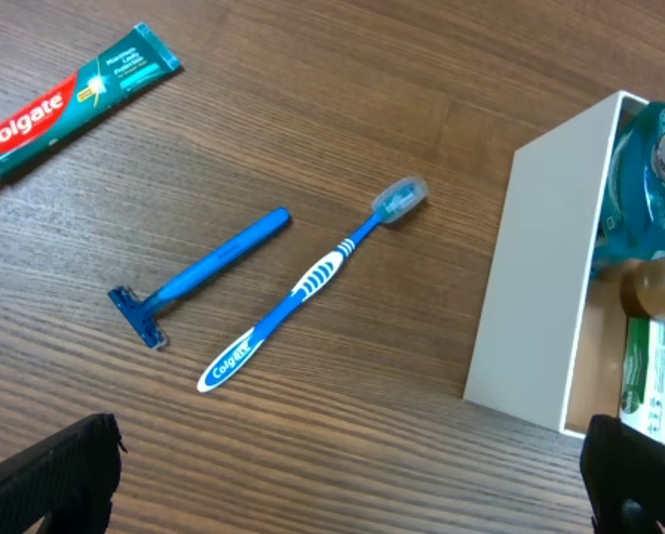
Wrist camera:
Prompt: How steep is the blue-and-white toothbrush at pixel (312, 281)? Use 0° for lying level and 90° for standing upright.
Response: 0°

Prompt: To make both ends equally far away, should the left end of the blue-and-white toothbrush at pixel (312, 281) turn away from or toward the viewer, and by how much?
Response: Turn it away from the viewer by 11°

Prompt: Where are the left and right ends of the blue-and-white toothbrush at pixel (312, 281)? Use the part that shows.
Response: (200, 392) and (419, 176)

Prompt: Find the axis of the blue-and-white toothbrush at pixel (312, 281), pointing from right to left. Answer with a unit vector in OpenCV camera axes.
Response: [-0.69, 0.69, -0.22]

